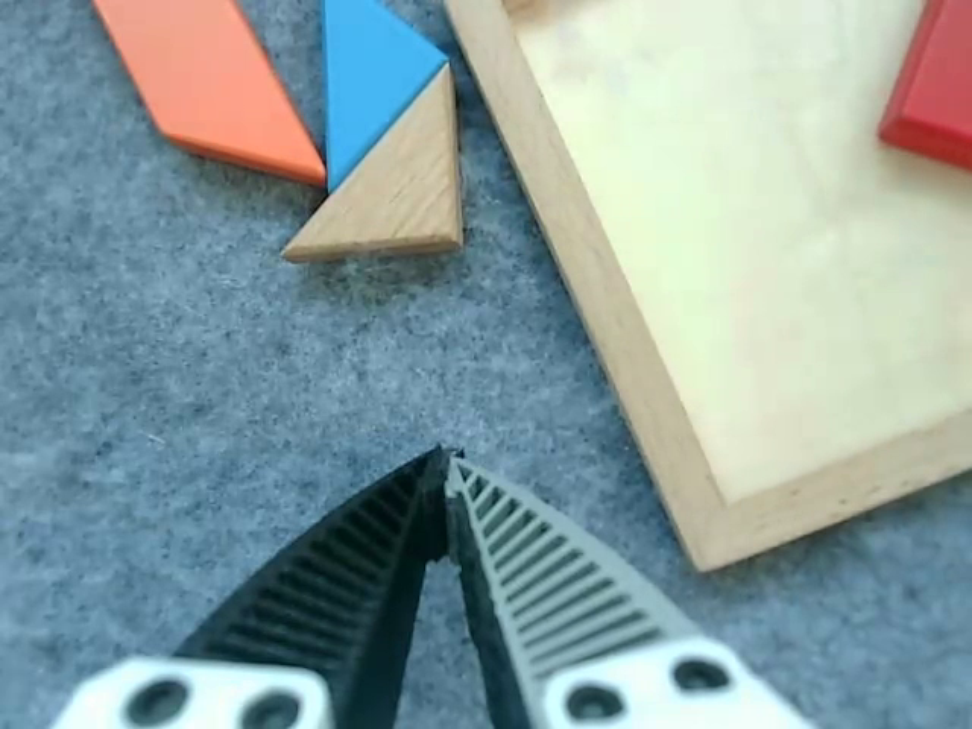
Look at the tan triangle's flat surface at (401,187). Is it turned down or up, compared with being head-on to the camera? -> up
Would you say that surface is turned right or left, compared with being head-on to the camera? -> left
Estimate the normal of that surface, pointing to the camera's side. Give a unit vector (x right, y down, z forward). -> (-0.12, -0.11, -0.99)
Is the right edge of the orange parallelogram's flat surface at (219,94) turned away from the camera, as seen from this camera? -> no
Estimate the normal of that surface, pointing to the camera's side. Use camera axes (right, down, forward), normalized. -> (-0.08, -0.07, -0.99)
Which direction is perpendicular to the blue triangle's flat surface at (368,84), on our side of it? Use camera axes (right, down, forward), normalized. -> (-0.09, -0.06, -0.99)
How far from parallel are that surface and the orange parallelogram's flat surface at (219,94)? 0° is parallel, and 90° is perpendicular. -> 1 degree
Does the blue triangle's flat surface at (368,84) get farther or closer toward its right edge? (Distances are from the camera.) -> closer
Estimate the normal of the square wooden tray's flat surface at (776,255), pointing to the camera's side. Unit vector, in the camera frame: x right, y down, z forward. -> (-0.11, -0.07, -0.99)
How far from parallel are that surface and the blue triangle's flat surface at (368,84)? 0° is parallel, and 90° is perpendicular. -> 1 degree
